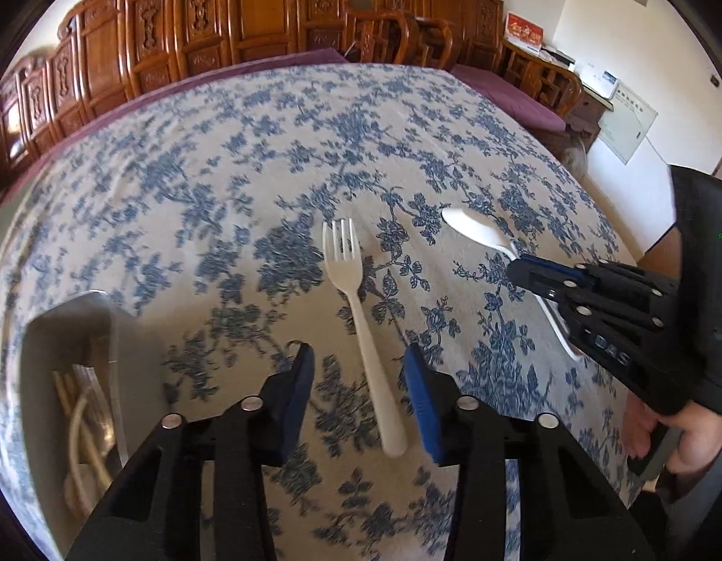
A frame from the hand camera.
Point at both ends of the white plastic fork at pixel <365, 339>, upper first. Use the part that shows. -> <332, 220> and <398, 456>
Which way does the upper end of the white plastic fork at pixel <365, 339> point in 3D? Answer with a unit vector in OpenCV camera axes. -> x=-0.25, y=-0.85, z=0.47
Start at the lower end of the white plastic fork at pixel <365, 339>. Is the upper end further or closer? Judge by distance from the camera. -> Further.
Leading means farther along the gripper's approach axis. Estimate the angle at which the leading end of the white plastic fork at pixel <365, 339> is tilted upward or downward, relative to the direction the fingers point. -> 46 deg upward.
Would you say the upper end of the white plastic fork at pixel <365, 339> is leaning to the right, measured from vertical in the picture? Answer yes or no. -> No.
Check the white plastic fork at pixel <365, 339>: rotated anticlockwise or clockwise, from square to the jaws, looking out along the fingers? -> Anticlockwise.
